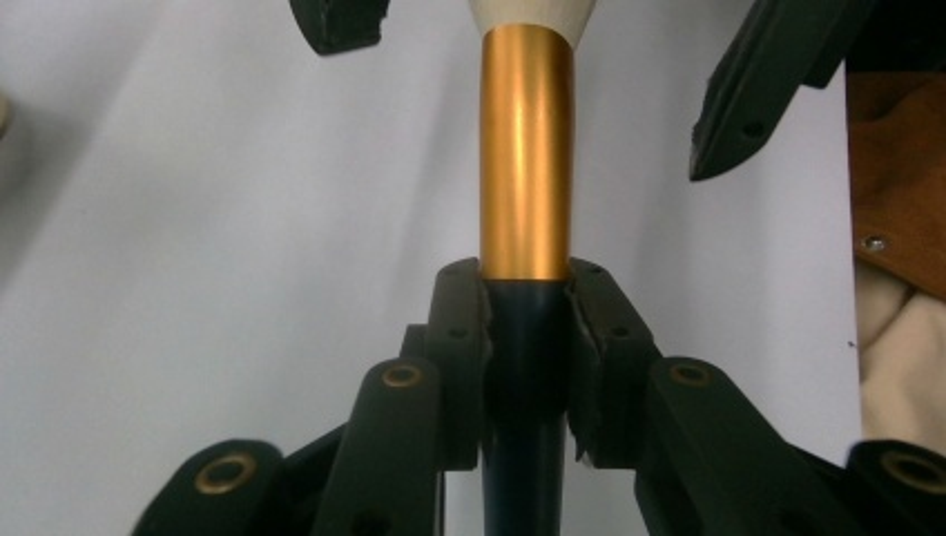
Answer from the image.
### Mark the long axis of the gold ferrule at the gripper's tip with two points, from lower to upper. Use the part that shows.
[524, 279] and [528, 24]

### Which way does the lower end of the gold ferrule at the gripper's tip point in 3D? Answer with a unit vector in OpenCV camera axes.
[-0.01, 1.00, 0.00]

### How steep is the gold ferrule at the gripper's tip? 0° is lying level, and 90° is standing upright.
21°.

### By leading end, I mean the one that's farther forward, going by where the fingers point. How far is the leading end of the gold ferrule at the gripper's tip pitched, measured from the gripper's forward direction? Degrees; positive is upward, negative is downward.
73

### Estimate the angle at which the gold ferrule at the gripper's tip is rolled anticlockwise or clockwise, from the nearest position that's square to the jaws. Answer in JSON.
{"direction": "clockwise", "degrees": 1}

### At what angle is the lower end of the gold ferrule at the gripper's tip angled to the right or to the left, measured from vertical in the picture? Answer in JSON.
{"direction": "left", "degrees": 1}

